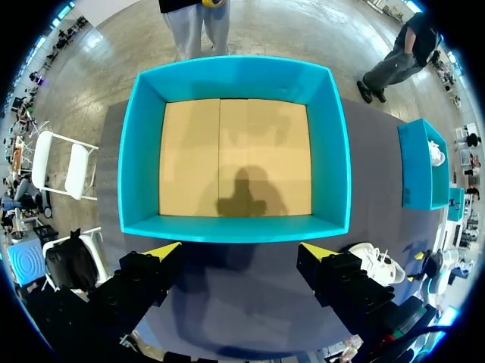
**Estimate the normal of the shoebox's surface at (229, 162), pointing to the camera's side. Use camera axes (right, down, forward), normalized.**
(0.01, -0.03, -1.00)

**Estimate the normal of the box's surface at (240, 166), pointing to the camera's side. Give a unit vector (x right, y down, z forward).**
(0.02, -0.03, -1.00)

